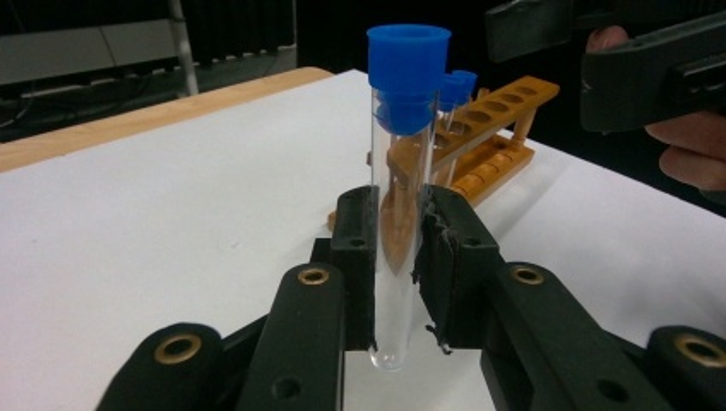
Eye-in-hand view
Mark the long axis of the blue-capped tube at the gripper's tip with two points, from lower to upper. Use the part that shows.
<389, 369> and <409, 24>

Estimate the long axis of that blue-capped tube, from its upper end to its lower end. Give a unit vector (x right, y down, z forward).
x=0.00, y=0.84, z=0.54

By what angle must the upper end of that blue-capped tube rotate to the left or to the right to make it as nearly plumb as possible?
turn it to the right by 6°

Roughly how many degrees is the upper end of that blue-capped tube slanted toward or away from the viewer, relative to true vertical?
away from the viewer by 5°

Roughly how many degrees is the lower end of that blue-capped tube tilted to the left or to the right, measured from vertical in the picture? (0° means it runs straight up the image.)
to the left by 3°

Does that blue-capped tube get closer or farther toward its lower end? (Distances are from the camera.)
farther

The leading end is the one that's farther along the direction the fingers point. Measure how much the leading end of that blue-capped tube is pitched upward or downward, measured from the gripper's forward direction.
downward by 74°

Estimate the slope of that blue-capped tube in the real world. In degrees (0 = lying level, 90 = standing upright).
82°

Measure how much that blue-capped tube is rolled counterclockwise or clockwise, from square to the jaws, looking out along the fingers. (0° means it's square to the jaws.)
0°

